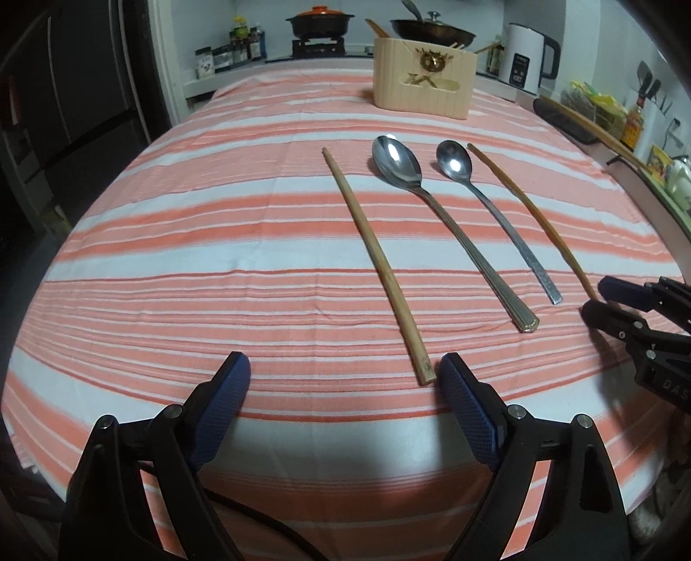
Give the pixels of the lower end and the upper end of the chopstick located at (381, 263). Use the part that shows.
(431, 382) and (324, 147)
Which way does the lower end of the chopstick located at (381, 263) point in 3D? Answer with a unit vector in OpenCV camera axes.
x=0.25, y=0.76, z=-0.61
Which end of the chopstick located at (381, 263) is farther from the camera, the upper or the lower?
Upper.
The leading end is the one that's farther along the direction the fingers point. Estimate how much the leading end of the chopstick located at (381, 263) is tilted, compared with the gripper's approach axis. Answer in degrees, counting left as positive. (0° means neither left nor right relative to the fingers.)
17
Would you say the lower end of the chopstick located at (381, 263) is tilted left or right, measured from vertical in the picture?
Right.
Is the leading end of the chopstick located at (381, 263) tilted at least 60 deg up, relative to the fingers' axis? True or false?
False.
